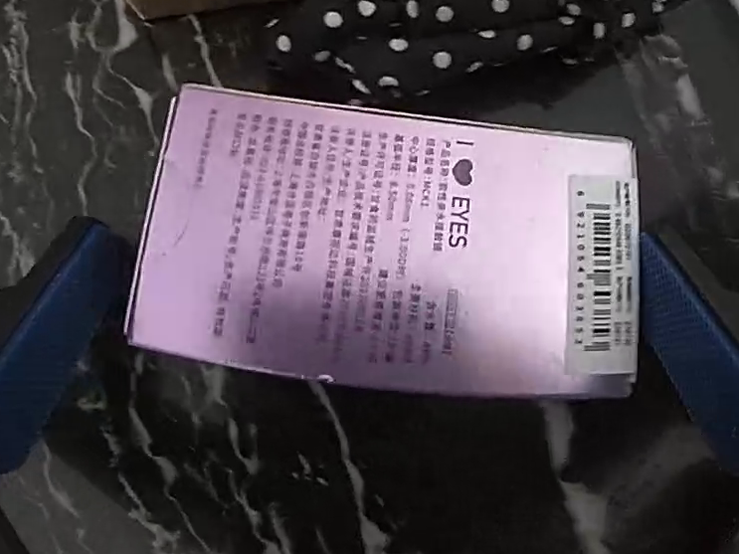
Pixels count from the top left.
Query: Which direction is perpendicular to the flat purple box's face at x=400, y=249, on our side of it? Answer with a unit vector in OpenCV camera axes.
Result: [0.02, -0.14, -0.99]
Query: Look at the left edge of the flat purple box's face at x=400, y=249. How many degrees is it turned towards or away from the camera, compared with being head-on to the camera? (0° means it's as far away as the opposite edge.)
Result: towards by 4 degrees
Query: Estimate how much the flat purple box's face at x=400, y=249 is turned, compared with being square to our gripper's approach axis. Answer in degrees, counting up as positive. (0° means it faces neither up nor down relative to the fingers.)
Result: 45
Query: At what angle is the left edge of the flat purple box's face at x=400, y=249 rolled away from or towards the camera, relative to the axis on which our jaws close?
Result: 0 degrees
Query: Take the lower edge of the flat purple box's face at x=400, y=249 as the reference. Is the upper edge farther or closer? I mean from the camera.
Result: farther
